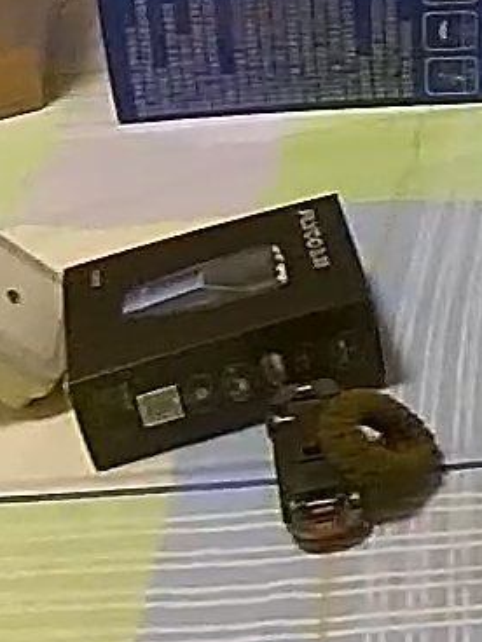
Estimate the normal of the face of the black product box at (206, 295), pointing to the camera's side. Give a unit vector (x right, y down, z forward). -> x=-0.18, y=-0.78, z=-0.60
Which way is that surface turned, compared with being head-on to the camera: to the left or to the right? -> To the left
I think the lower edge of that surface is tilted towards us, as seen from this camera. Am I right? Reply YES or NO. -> YES
